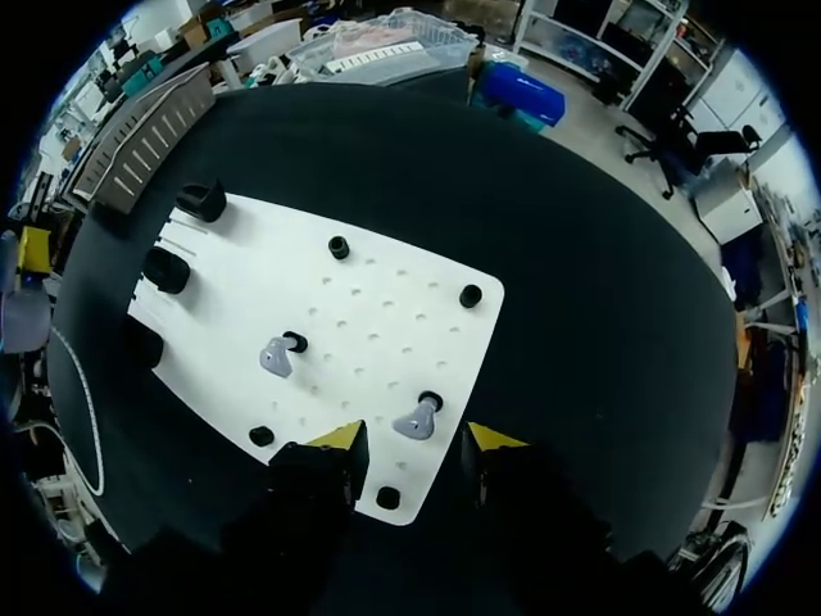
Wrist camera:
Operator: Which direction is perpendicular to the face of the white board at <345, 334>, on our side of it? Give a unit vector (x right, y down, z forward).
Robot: x=0.00, y=-0.24, z=-0.97
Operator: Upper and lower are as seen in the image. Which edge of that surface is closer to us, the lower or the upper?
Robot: Lower.
